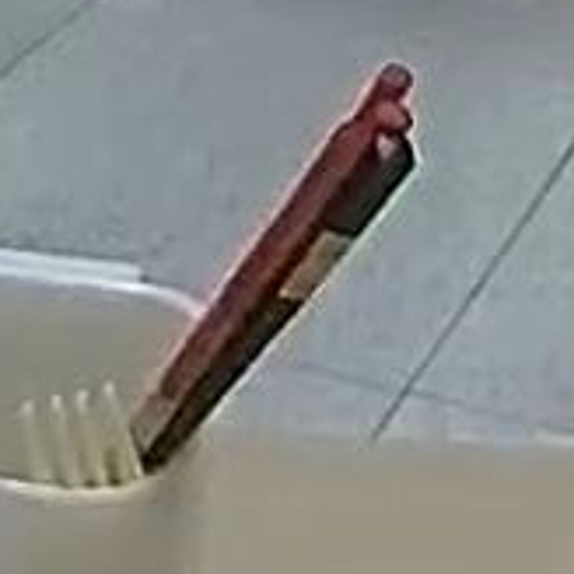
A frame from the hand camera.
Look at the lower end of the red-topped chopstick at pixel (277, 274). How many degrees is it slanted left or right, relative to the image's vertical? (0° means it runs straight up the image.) 37 degrees left.
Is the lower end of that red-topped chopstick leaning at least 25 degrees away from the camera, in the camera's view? Yes.
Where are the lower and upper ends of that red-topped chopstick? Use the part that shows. (130, 463) and (420, 82)
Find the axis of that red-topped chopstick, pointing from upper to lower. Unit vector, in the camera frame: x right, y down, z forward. x=-0.44, y=0.57, z=0.70
